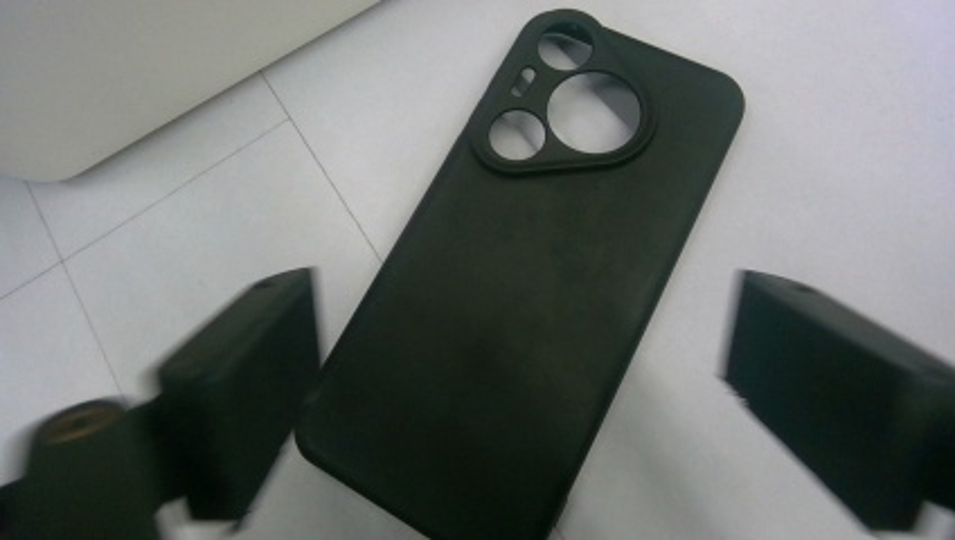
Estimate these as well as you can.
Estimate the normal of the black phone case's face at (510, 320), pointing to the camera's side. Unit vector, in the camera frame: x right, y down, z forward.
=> [-0.06, -0.24, -0.97]
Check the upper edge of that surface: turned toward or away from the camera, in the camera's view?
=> away
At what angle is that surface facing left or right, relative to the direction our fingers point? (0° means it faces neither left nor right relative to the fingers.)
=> 5 degrees left
